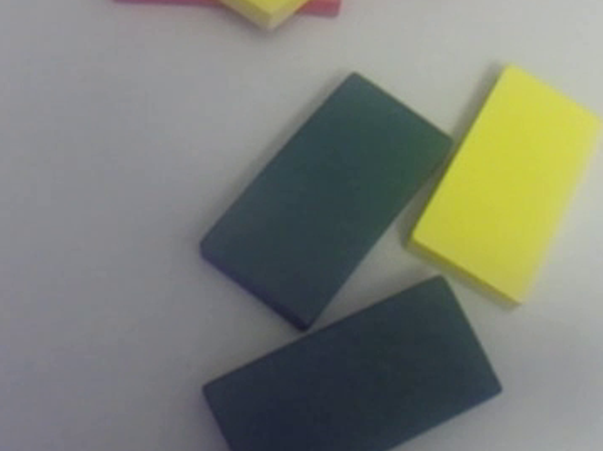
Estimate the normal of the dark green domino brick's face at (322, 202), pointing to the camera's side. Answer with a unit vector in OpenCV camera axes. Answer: [0.07, -0.37, -0.93]
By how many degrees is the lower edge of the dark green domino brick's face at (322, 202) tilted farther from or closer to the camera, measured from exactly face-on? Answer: Closer by 23°
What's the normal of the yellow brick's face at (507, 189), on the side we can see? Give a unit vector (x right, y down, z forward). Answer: [0.09, -0.36, -0.93]
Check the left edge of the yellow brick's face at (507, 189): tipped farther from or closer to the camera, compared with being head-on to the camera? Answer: Closer
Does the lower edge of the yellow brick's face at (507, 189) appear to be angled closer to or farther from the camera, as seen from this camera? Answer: Closer
